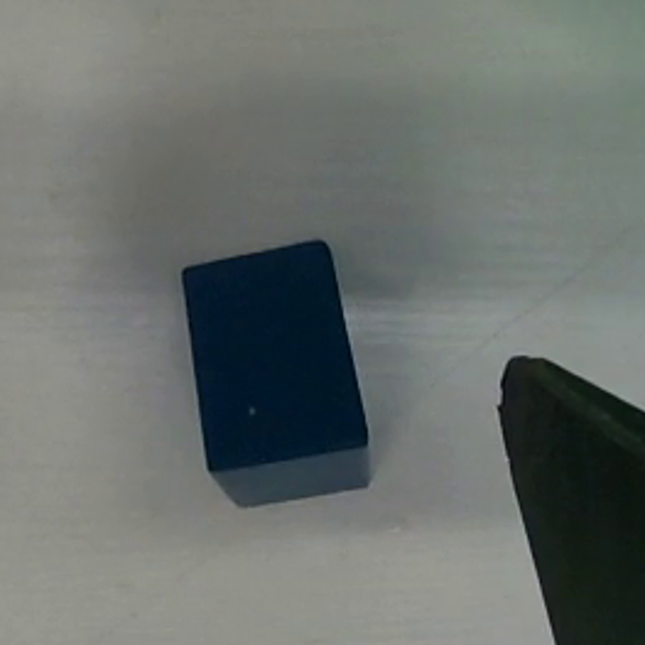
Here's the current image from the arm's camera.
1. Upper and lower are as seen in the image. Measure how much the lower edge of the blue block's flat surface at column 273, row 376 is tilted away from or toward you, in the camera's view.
18 degrees toward me
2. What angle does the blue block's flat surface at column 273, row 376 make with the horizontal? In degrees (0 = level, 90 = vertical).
47 degrees
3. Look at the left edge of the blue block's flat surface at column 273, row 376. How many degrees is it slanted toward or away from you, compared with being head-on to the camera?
7 degrees away from me
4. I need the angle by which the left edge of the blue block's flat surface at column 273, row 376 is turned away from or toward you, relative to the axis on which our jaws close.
9 degrees away from me
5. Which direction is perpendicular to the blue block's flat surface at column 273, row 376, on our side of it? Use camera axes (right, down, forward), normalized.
(-0.08, -0.36, -0.93)
